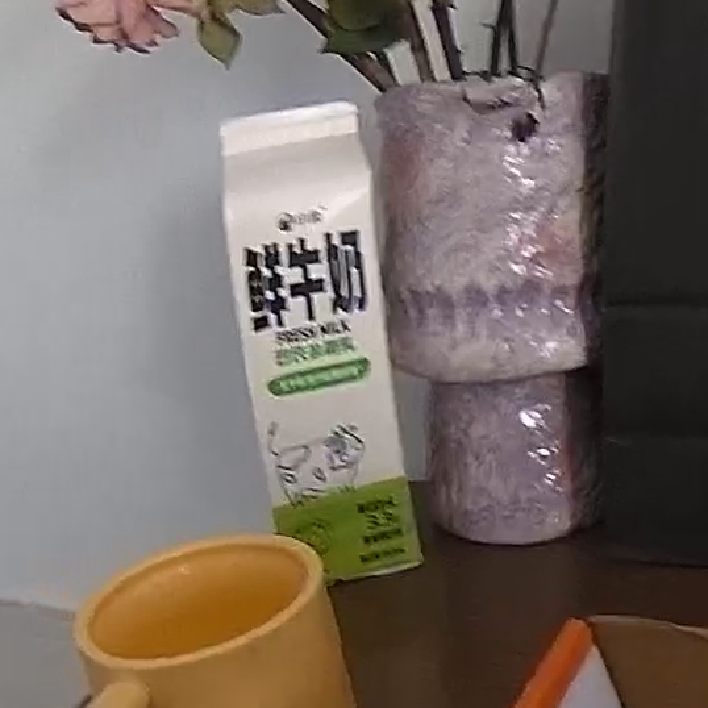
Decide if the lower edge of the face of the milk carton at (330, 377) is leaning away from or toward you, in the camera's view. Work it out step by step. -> Normal (right, down, forward): [0.11, 0.17, -0.98]
Result: away from me
